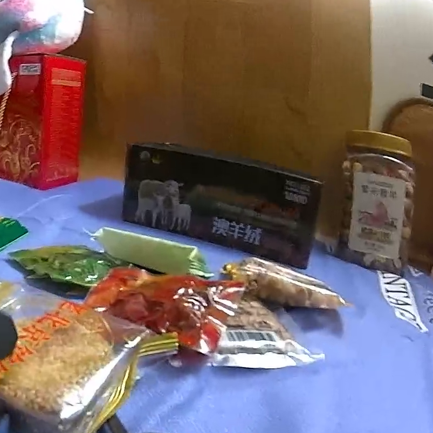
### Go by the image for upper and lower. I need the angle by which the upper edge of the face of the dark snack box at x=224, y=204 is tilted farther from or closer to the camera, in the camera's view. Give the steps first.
Normal (right, down, forward): (-0.22, 0.13, -0.97)
Result: Closer to the camera by 6 deg.

